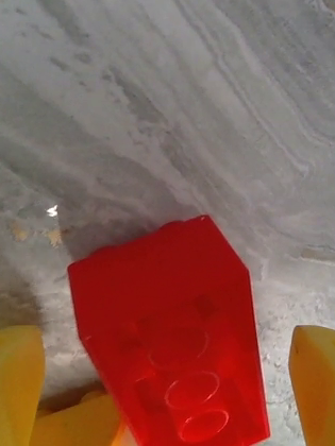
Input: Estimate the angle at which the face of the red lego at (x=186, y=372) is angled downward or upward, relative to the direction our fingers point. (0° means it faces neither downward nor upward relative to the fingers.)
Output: 2° downward
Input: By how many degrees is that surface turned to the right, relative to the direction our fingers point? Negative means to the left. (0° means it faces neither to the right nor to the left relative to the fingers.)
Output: 17
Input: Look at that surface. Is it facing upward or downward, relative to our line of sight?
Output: downward
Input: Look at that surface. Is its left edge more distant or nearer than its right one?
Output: nearer
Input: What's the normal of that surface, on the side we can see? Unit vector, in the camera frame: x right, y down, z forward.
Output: [0.29, 0.50, -0.82]
